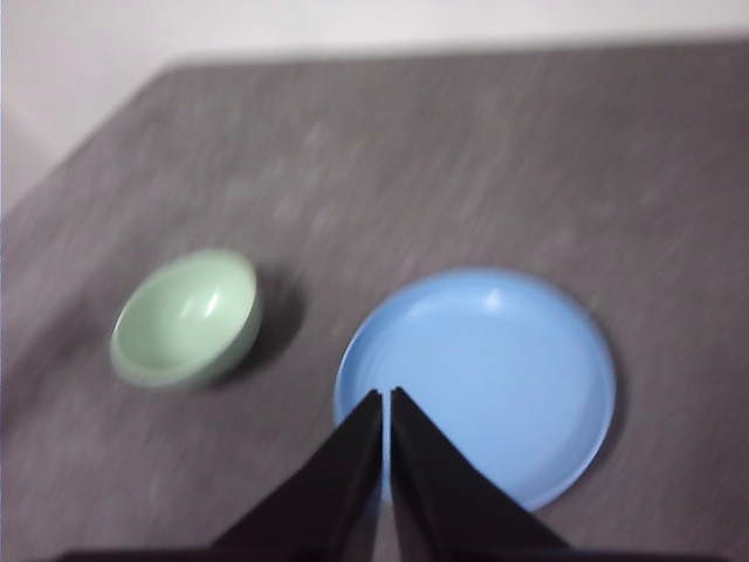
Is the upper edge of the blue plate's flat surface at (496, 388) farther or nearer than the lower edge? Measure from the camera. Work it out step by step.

Normal (right, down, forward): x=-0.27, y=-0.61, z=-0.75
Result: Farther.

